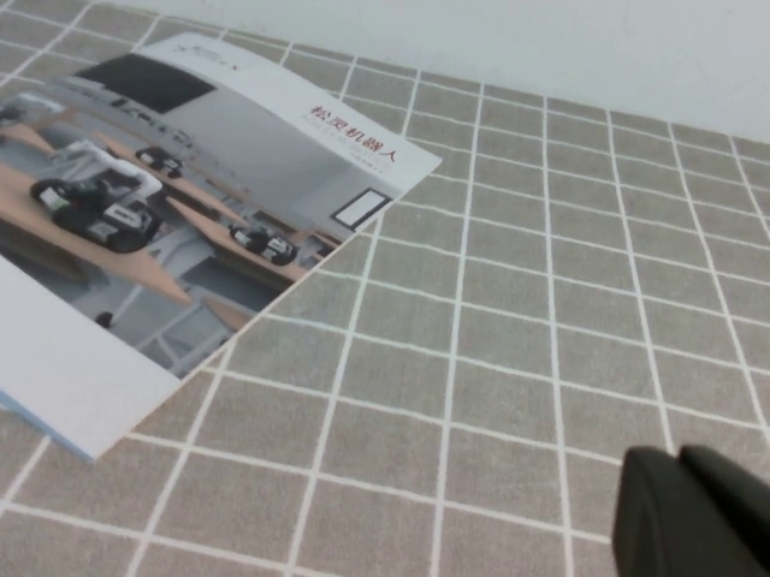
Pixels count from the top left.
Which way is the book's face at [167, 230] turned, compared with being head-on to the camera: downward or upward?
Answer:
Upward
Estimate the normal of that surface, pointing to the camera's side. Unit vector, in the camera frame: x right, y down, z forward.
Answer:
x=0.22, y=-0.73, z=-0.65
